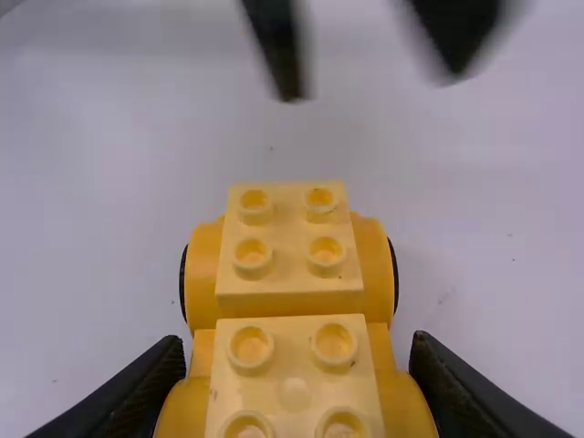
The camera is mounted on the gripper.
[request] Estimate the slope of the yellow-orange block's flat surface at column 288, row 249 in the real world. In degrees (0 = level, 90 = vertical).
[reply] 4 deg
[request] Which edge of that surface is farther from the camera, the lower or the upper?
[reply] the upper edge
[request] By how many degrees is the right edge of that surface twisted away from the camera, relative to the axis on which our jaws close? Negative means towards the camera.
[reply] 3
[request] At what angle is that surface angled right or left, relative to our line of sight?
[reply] 2 deg right
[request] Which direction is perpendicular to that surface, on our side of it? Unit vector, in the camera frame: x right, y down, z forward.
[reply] x=0.03, y=-0.63, z=-0.78
